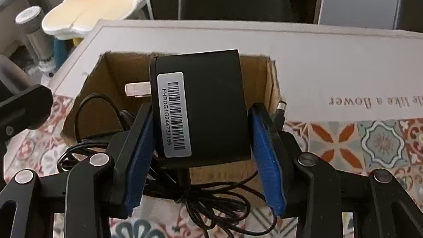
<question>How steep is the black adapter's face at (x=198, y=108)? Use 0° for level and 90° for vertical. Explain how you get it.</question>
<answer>Normal (right, down, forward): (-0.07, -0.16, -0.99)
Up: (-0.06, -0.59, -0.81)
Result: 27 deg</answer>
